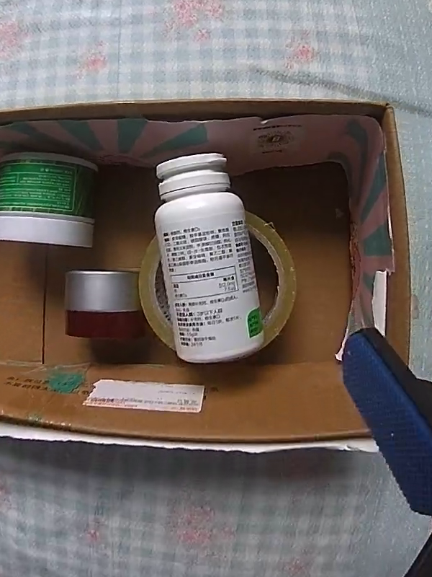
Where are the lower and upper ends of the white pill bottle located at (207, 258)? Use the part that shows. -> (224, 362) and (188, 155)
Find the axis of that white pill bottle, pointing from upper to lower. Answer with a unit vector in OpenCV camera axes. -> (0.17, 0.98, 0.08)
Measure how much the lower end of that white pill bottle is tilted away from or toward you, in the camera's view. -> Away by 1°
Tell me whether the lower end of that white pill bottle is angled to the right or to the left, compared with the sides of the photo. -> Right
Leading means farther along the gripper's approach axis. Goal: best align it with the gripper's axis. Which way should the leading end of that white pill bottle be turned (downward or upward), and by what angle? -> Turn it down by 68°
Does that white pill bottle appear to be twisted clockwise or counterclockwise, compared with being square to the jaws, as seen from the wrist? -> CCW
